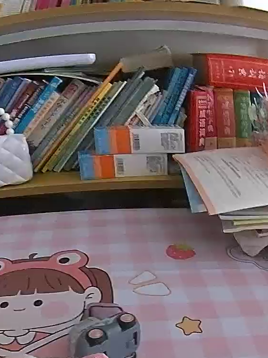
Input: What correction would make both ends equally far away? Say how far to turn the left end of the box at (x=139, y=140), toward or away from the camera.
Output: Turn it away from the camera by 5°
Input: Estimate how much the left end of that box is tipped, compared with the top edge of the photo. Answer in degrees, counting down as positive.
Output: 0
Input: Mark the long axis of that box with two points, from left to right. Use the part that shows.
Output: (x=94, y=141) and (x=184, y=140)
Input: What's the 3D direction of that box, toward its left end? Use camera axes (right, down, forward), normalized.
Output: x=-1.00, y=0.04, z=-0.06
